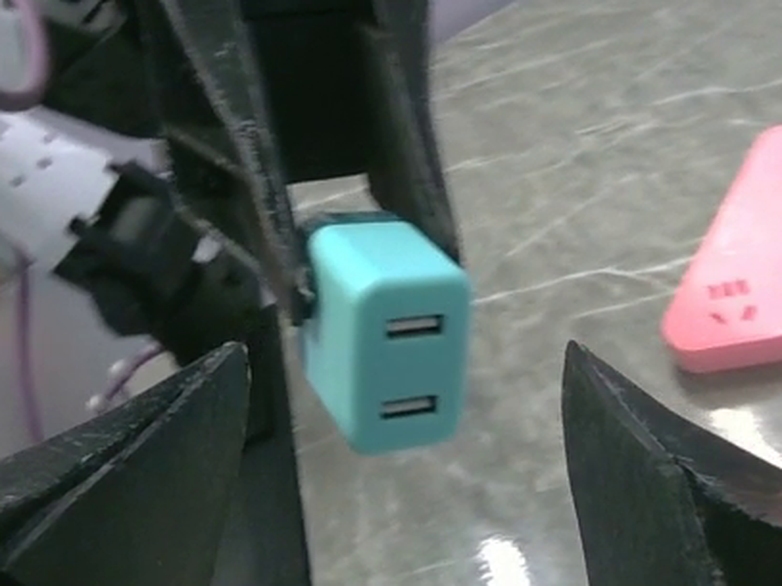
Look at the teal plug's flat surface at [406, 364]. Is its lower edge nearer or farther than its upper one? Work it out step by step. Normal (right, down, forward): (0.27, 0.41, -0.87)
Result: farther
